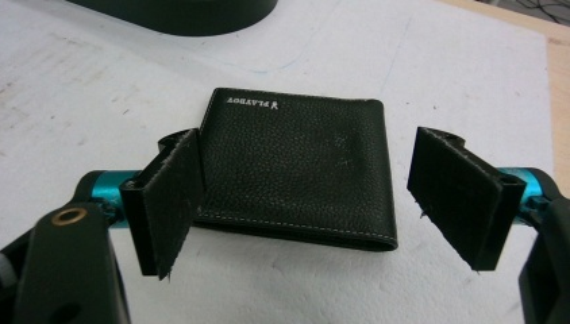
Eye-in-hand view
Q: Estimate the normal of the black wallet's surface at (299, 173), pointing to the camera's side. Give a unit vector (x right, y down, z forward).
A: x=0.04, y=-0.56, z=-0.83
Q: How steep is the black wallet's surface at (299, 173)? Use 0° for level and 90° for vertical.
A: 2°
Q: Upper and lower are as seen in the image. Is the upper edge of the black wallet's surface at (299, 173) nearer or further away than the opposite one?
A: Further away
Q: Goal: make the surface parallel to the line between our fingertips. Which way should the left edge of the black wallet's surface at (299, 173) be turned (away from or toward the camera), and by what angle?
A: Turn it away from the camera by 2°
